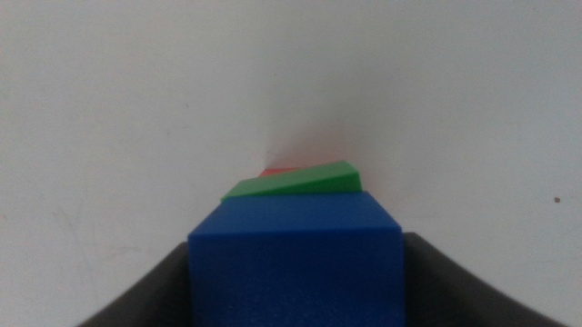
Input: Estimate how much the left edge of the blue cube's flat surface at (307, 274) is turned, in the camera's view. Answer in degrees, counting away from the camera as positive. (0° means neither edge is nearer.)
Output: -5
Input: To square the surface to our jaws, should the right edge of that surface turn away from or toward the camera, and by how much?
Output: turn it toward the camera by 4°
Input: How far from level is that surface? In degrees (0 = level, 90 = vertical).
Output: 10°
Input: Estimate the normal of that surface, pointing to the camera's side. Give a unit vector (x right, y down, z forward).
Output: x=0.05, y=-0.07, z=-1.00
